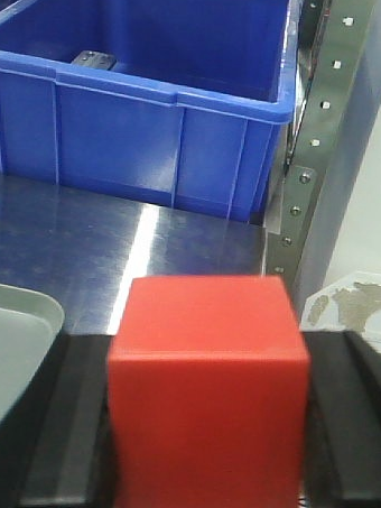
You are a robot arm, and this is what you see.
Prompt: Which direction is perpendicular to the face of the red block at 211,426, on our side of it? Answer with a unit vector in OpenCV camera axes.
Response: (0.04, 0.45, -0.89)

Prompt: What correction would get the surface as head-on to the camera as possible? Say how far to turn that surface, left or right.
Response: Turn it 6 degrees left

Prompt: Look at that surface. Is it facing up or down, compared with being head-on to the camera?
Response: Down

